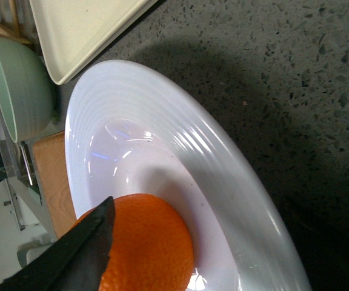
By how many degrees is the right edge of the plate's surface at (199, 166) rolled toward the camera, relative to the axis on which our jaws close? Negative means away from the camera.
50
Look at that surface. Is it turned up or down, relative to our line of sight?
down
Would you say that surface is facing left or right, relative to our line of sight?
left
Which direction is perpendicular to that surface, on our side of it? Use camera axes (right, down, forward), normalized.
x=-0.76, y=0.29, z=-0.58
